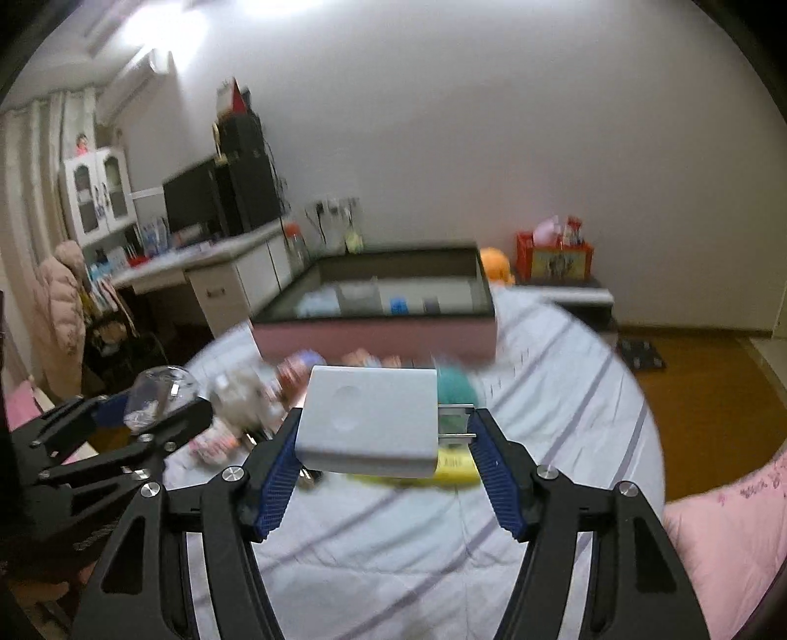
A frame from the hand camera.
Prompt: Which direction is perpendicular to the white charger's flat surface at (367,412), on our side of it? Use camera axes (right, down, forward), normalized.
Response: x=0.01, y=-0.72, z=-0.70

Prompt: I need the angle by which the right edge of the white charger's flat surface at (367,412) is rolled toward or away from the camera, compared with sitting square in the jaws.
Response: 0°

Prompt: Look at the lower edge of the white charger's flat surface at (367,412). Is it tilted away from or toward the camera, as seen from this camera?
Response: Toward

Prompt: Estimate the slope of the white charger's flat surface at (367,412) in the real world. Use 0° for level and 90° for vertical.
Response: 17°

